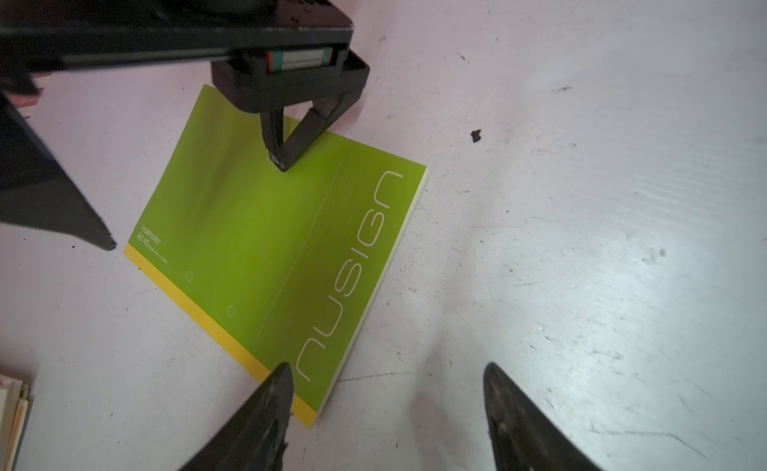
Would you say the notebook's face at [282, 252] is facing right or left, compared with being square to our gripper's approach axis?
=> left
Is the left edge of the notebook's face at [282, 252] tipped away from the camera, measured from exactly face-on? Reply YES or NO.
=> YES
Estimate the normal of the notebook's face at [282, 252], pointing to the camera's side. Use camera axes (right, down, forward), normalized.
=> x=-0.30, y=-0.17, z=-0.94
